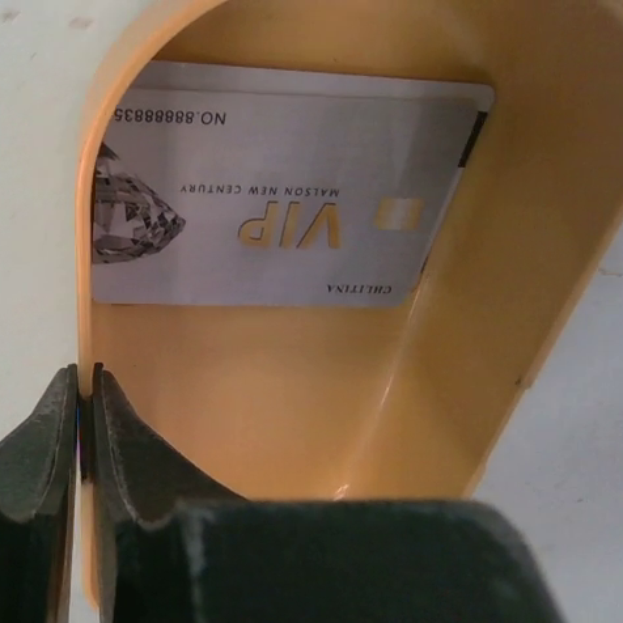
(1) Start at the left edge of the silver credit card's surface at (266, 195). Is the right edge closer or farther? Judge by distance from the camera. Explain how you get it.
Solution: Normal (right, down, forward): [0.39, 0.53, -0.75]
Result: farther
